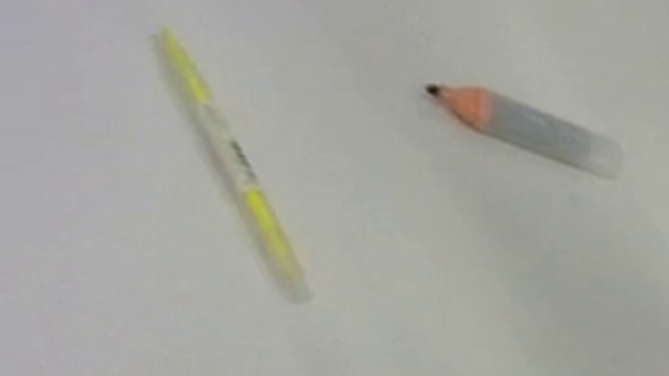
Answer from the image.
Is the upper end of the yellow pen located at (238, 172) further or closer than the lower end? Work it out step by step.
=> Ends: upper (163, 28); lower (304, 300)
Axis, lower to upper (right, down, forward): (-0.35, -0.75, 0.57)
Result: Further.
